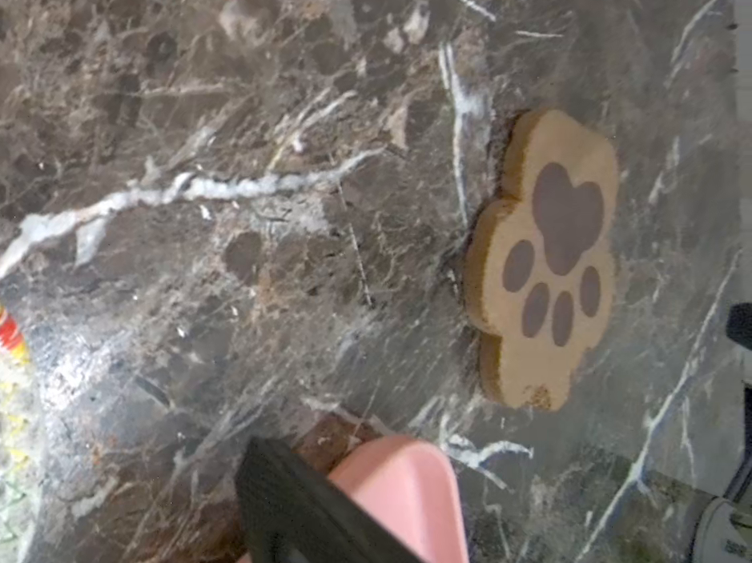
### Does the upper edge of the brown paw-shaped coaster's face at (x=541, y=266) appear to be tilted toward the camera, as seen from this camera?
yes

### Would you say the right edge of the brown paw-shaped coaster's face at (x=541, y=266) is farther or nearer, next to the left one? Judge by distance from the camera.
farther

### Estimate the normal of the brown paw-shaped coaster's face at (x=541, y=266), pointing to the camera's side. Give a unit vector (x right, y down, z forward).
x=0.86, y=0.19, z=-0.48

